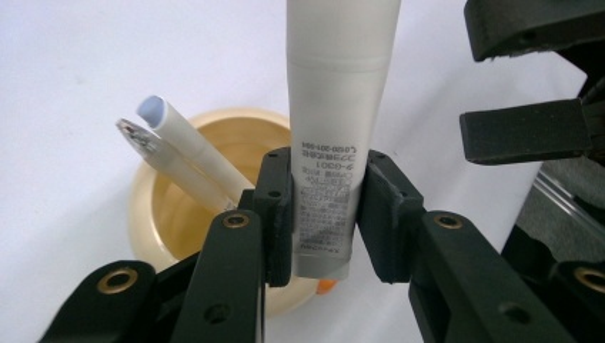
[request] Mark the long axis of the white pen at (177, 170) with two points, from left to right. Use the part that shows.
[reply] (118, 121) and (230, 213)
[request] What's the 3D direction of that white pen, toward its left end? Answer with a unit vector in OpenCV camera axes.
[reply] x=-0.40, y=-0.56, z=-0.72
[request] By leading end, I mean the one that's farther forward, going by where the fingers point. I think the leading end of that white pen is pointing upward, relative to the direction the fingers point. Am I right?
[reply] no
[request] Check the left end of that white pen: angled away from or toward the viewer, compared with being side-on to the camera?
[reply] toward
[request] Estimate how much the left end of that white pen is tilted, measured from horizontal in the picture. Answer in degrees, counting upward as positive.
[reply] 39
